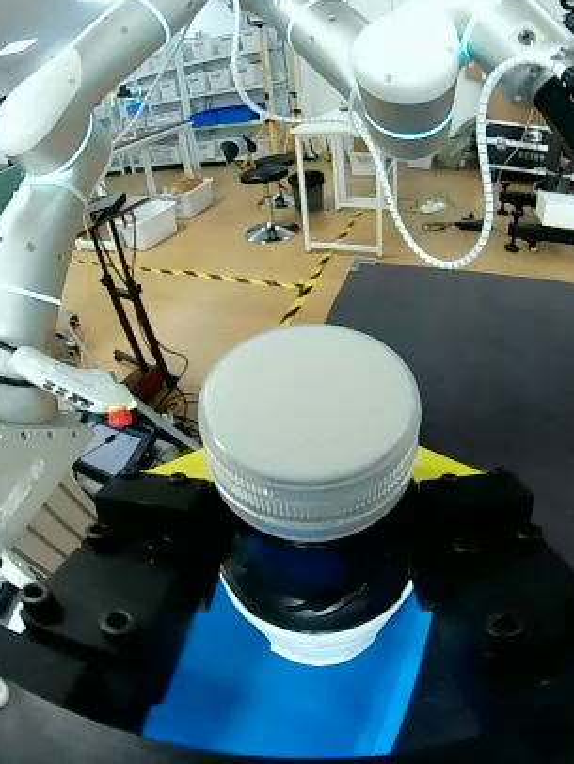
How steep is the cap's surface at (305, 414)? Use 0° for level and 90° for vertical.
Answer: 8°
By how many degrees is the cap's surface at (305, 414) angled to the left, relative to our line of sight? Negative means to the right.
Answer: 5
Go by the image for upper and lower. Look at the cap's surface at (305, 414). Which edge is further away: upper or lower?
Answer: the upper edge
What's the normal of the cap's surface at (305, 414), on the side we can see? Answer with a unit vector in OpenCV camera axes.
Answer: [-0.10, -0.60, -0.79]
